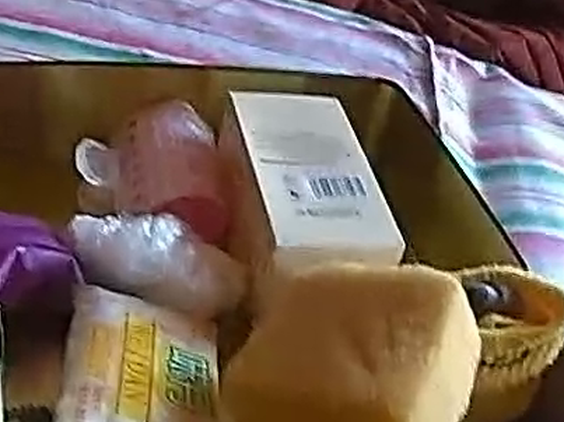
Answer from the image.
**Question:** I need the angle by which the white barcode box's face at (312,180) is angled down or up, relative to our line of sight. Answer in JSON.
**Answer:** {"direction": "up", "degrees": 53}

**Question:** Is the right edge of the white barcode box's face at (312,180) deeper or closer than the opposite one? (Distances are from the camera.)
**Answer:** Deeper

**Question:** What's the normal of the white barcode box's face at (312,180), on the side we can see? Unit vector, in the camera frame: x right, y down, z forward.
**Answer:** (0.19, -0.76, -0.62)

